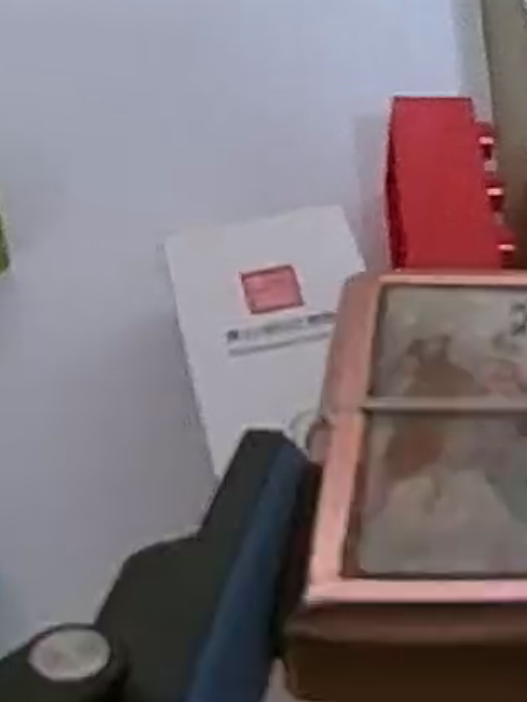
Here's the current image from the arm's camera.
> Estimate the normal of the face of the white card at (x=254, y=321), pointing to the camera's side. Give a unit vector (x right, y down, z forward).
(-0.03, -0.57, -0.82)
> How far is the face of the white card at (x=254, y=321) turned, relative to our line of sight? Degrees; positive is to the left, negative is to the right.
2
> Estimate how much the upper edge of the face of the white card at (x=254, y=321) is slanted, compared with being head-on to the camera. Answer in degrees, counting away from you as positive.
36
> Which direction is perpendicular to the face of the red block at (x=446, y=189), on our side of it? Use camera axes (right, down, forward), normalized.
(-0.06, -0.53, -0.85)
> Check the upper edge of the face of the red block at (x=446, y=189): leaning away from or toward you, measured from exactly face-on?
Away
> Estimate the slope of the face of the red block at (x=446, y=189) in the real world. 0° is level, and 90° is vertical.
4 degrees
